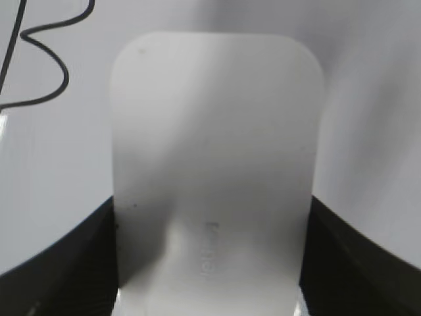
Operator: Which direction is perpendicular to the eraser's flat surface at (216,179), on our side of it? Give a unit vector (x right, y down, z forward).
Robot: (-0.01, 0.19, -0.98)
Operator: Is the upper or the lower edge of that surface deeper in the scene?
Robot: the lower edge
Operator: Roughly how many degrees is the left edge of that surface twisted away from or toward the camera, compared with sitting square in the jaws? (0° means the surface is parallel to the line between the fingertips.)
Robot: away from the camera by 2°
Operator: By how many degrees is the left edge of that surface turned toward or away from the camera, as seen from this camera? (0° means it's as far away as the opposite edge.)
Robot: 0°
